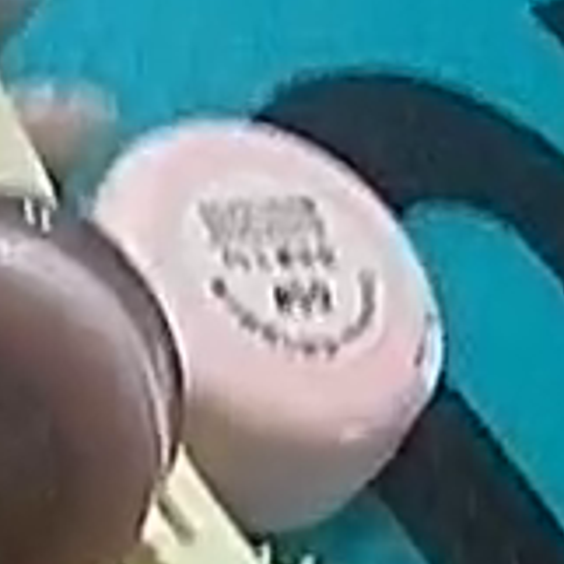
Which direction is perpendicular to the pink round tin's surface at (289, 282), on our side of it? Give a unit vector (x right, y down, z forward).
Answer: [0.44, -0.60, -0.66]
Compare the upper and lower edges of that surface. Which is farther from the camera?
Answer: upper
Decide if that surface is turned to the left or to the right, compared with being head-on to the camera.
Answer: right
